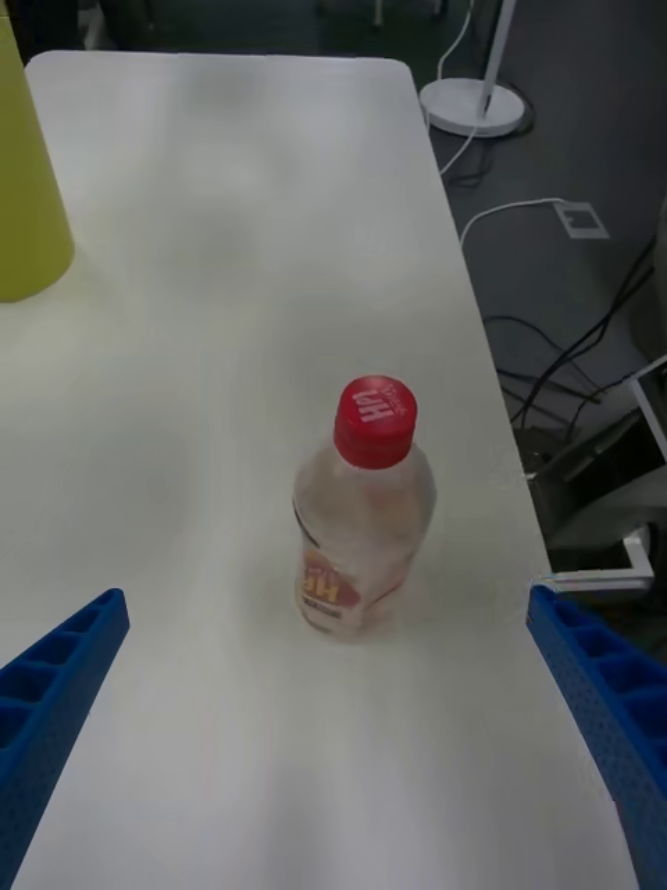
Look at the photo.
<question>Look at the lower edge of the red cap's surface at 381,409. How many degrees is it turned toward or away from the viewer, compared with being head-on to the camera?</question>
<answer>Toward by 38 deg</answer>
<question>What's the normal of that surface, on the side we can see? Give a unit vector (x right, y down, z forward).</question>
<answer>(0.05, -0.55, -0.83)</answer>
